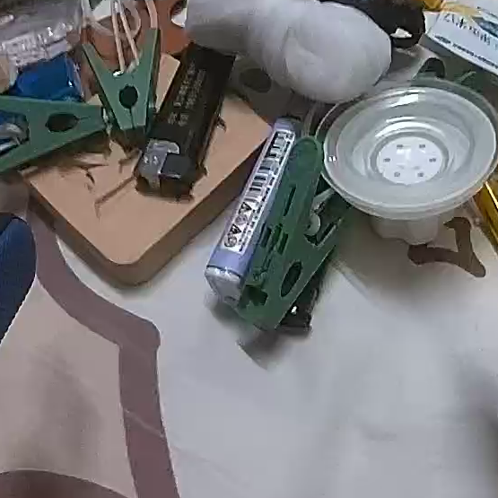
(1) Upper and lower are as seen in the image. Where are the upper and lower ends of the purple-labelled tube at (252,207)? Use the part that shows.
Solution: (289,117) and (215,297)
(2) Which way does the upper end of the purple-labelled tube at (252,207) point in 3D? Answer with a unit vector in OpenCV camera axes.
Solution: (0.34, -0.87, 0.35)
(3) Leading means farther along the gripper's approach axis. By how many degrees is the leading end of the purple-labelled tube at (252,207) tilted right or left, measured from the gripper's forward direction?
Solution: Right by 22°
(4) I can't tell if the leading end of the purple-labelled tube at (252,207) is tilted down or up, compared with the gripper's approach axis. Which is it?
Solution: Up
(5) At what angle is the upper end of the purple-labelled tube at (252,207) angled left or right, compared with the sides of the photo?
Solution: Right by 22°
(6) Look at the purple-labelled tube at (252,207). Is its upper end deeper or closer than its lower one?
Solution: Deeper
